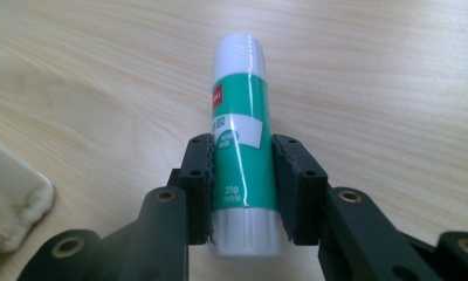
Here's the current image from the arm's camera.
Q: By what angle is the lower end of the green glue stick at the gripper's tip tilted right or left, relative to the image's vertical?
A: 3 deg right
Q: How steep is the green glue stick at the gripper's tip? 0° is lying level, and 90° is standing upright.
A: 7 deg
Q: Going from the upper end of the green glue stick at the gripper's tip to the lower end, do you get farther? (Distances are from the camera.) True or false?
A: False
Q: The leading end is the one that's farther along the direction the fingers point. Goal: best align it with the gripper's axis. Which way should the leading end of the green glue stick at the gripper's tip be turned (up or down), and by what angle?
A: Turn it 46 deg down
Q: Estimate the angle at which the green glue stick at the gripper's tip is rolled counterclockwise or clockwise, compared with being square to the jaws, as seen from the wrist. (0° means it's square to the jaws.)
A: 0 deg
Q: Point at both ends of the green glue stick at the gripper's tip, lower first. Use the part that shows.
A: (247, 257) and (236, 34)
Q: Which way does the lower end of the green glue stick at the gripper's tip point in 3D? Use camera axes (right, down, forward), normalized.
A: [0.03, 0.89, -0.45]
